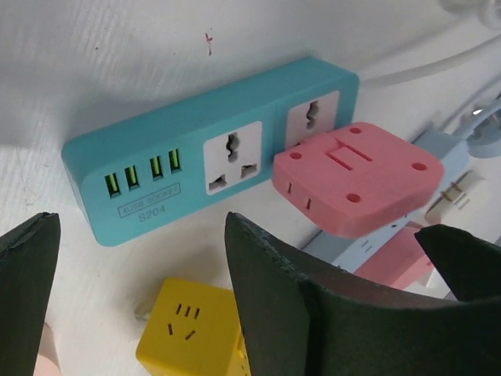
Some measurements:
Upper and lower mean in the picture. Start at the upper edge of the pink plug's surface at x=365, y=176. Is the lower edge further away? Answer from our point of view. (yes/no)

No.

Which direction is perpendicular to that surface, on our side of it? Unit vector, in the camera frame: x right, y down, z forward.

x=0.07, y=-0.74, z=-0.67

